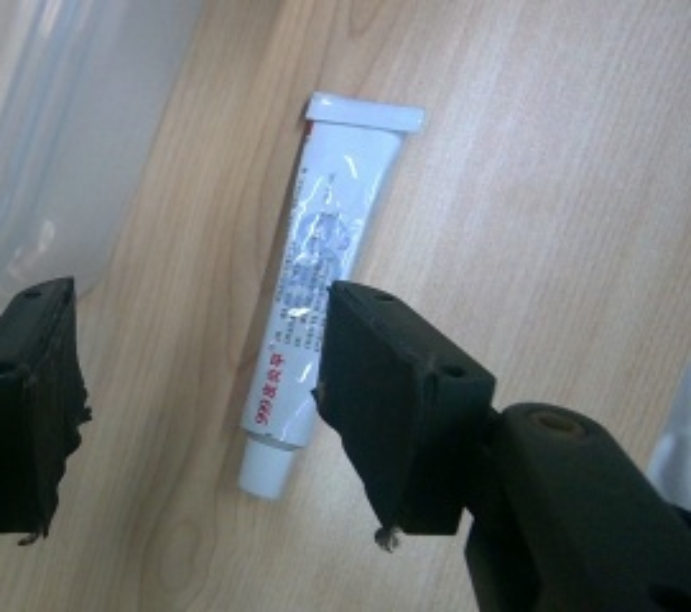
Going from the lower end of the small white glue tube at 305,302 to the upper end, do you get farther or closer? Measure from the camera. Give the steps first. Ends: upper 357,99; lower 255,494
Axis, lower to upper (right, down, forward): x=0.23, y=-0.96, z=0.17
Result: farther
